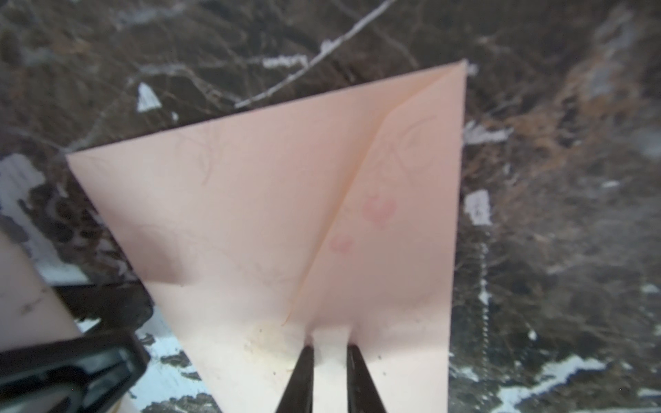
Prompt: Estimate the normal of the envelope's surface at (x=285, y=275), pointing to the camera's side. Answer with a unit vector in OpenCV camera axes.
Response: x=-0.09, y=0.43, z=-0.90

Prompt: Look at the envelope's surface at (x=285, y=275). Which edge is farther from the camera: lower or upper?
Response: lower

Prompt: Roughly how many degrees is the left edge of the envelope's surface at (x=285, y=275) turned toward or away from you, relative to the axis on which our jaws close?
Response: 6° away

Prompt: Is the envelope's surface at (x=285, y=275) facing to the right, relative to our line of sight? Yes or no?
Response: no

